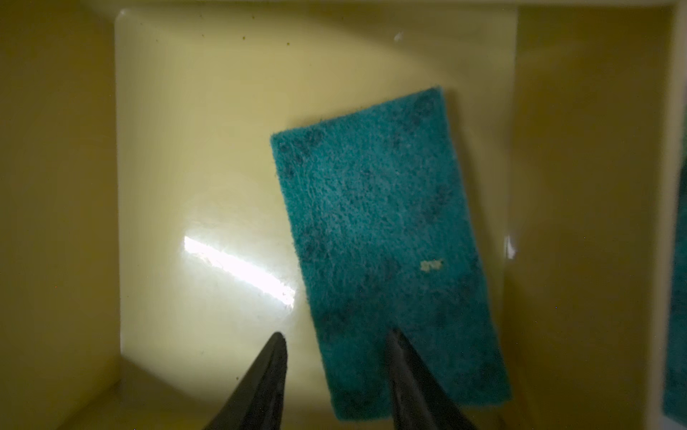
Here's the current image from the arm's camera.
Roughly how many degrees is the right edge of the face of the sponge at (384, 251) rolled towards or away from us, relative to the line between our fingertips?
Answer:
4° towards
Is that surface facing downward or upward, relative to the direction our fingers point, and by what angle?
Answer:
25° up
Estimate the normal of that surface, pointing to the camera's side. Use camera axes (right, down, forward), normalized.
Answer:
(-0.04, 0.05, -1.00)
